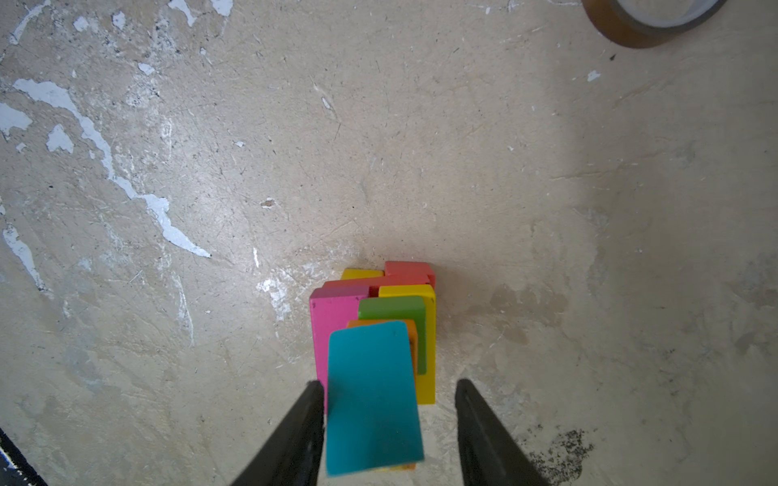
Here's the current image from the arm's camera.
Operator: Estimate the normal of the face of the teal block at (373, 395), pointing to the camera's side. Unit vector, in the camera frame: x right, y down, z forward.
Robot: (-0.03, -0.57, -0.82)
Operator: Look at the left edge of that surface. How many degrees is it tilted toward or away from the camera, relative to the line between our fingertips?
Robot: 2 degrees away from the camera
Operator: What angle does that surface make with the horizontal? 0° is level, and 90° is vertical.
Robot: 46 degrees
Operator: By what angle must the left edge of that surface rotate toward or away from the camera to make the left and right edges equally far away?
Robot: turn it 4 degrees toward the camera
